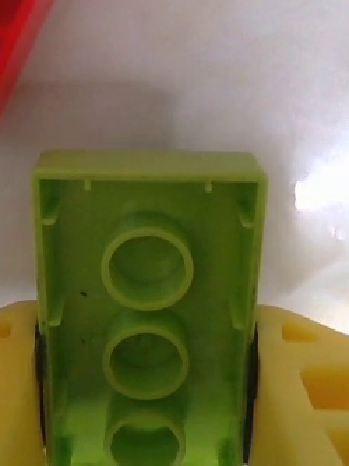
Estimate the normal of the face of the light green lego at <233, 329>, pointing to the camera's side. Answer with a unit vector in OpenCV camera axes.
[0.06, 0.43, -0.90]

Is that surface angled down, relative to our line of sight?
yes

